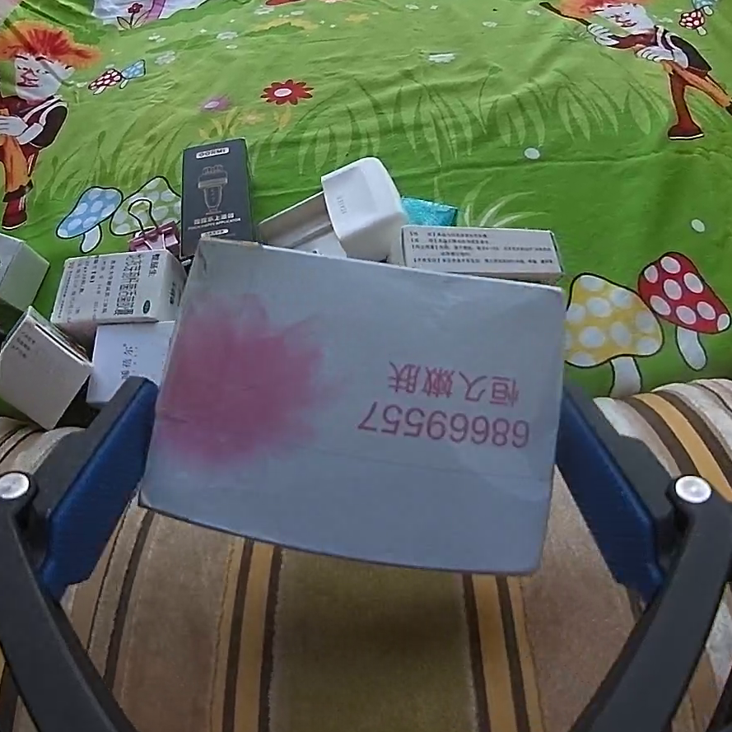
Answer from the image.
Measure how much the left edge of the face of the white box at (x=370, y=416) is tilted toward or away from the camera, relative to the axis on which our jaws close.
0°
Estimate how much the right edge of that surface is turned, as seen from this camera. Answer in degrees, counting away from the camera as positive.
2
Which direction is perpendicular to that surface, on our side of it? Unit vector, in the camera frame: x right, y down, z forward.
(0.02, -0.17, -0.99)
